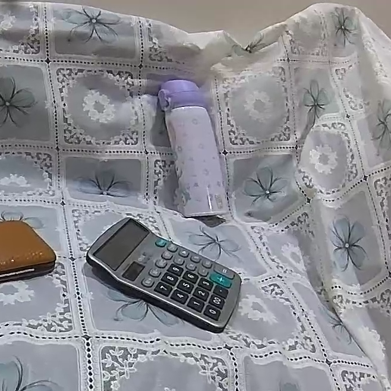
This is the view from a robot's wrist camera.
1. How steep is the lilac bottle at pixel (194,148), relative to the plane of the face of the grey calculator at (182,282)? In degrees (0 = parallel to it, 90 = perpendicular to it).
56°
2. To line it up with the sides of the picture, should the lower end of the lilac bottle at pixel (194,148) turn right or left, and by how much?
turn it left by 11°
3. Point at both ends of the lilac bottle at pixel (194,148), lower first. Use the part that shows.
(205,218) and (178,79)
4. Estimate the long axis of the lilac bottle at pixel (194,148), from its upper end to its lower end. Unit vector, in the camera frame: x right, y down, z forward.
x=0.10, y=0.99, z=-0.07
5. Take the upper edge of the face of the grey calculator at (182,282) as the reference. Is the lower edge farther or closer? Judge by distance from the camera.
closer
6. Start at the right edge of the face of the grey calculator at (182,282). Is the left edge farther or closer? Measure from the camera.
closer
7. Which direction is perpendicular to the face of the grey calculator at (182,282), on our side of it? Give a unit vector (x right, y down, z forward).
x=0.29, y=-0.89, z=-0.34
